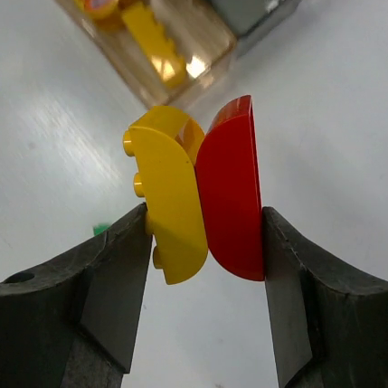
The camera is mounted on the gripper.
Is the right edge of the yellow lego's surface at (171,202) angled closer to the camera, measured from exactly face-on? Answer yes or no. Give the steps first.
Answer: Normal (right, down, forward): (-0.12, 0.42, -0.90)
Result: Yes
